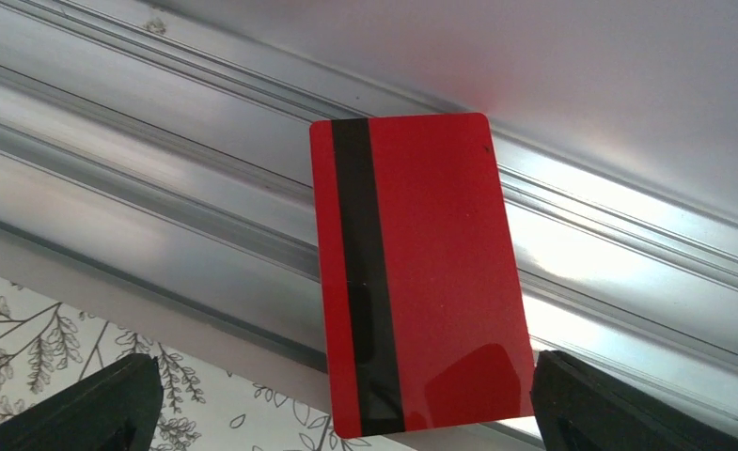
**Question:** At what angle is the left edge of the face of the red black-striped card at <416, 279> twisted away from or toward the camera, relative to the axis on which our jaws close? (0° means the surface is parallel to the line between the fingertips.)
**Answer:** 5 deg toward

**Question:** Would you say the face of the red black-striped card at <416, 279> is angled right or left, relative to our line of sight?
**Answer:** right

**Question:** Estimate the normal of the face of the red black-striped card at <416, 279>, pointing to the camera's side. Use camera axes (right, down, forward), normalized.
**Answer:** [0.11, -0.24, -0.96]

